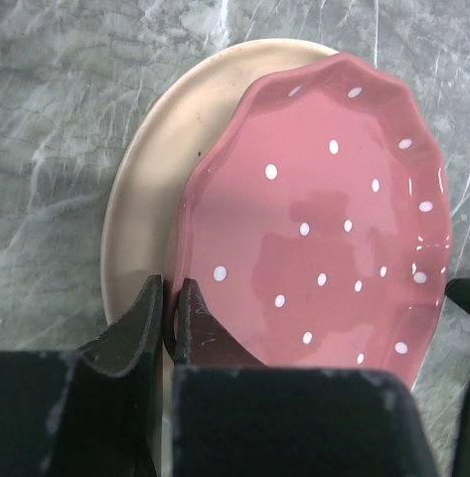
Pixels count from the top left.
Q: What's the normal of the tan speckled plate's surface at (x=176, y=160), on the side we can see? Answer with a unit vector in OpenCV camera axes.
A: x=0.54, y=0.07, z=-0.84
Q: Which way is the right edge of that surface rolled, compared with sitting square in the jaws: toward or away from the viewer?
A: away
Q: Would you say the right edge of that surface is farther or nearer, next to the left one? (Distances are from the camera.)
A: farther
